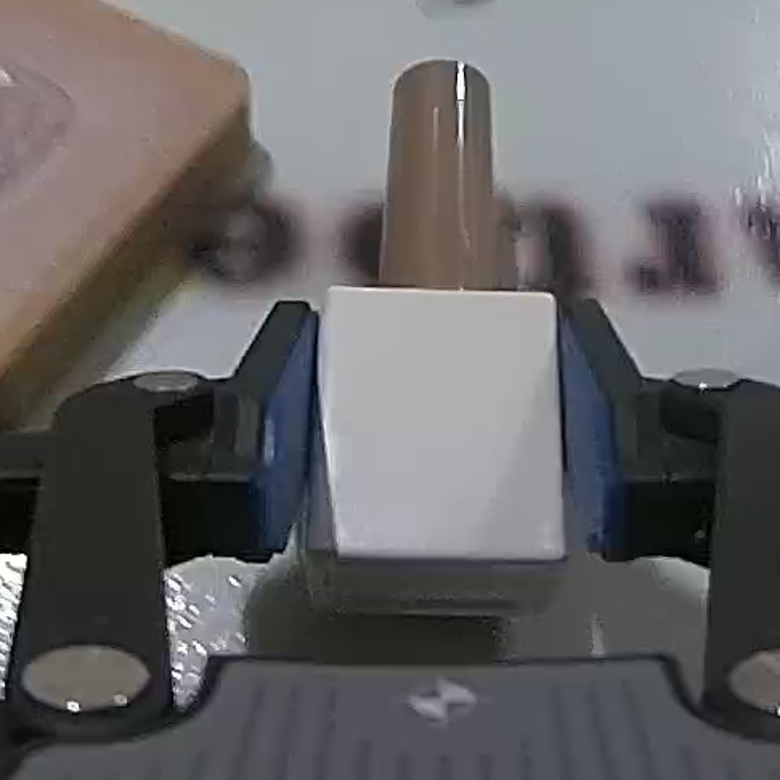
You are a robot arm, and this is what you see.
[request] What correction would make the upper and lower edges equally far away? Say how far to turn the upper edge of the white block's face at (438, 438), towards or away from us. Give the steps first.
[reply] Normal (right, down, forward): [0.04, -0.40, -0.91]
Result: turn it 22 degrees towards us
